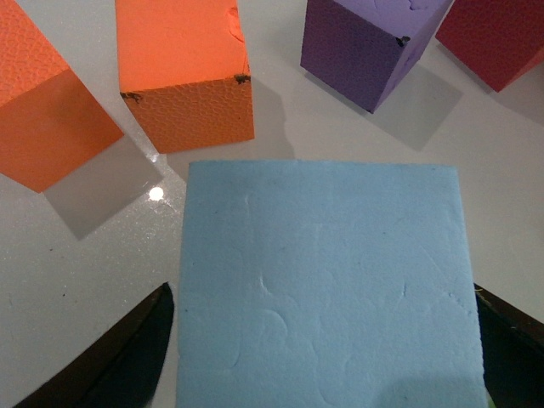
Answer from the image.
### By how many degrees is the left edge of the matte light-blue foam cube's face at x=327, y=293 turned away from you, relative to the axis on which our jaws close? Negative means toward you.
-1

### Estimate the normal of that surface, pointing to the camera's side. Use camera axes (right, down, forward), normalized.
(0.03, -0.29, -0.96)

